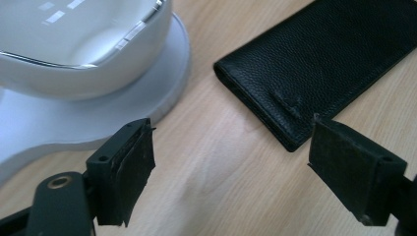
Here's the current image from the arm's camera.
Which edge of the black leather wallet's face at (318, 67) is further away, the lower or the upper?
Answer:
the upper edge
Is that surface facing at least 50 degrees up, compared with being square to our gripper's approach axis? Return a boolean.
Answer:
false
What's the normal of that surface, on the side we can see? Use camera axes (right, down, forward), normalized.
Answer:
[-0.02, -0.41, -0.91]
